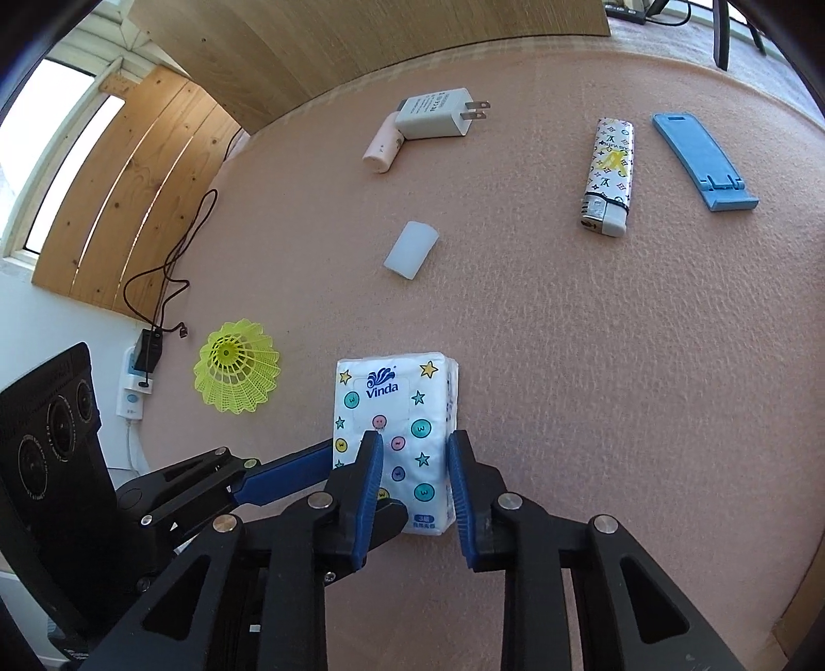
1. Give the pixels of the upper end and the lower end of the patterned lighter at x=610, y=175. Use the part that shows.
x=614, y=118 and x=601, y=233
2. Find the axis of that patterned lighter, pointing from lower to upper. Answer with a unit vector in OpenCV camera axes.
[0.36, -0.93, 0.07]
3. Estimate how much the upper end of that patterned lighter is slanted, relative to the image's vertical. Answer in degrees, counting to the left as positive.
-6
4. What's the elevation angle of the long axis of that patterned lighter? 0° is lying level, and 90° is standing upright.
0 deg
